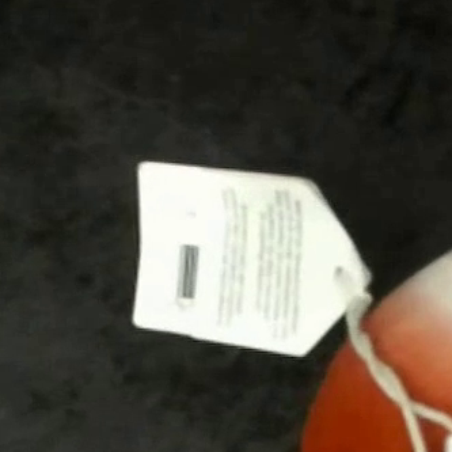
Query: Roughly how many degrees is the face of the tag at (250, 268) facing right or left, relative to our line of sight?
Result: 41 degrees left
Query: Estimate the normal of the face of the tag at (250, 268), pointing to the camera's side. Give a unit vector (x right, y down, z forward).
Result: (-0.67, 0.01, -0.74)
